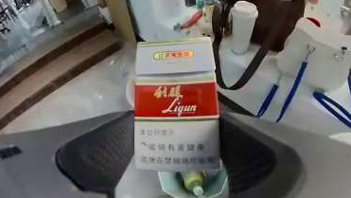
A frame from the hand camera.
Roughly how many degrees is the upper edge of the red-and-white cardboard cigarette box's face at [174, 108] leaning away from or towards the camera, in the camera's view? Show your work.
Normal (right, down, forward): x=-0.10, y=-0.01, z=-0.99
Result: Towards by 3 degrees.
